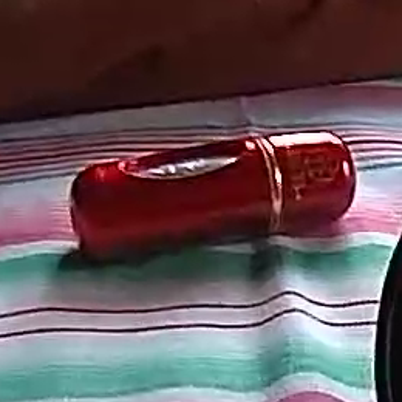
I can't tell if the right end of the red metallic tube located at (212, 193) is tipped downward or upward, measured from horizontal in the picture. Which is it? up
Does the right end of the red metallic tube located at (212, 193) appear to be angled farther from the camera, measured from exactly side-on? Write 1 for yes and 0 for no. 1
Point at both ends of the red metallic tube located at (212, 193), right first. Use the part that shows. (355, 174) and (70, 219)
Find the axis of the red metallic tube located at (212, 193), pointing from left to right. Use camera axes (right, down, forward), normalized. (0.97, -0.14, 0.20)
